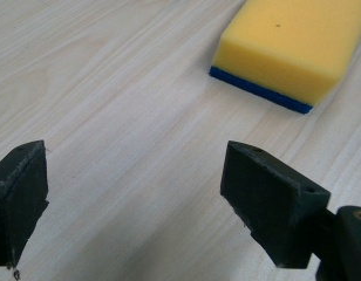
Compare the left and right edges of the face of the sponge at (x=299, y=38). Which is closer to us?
Left.

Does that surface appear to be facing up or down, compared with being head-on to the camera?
Up.

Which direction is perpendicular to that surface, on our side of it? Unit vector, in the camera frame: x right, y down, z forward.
[0.15, -0.47, -0.87]

